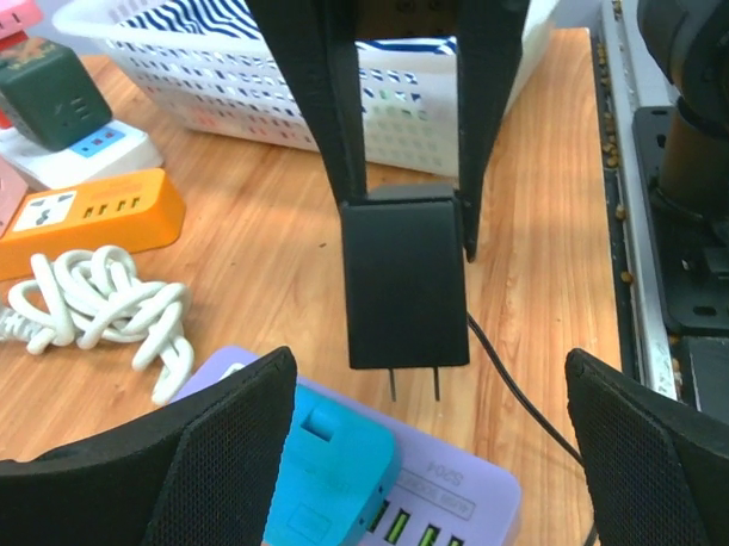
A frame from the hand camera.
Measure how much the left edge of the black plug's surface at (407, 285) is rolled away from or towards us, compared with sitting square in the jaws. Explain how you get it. Normal (right, down, forward): [-0.17, 0.17, -0.97]
Line between the fingertips: [0.99, 0.02, -0.14]
Result: away by 2 degrees
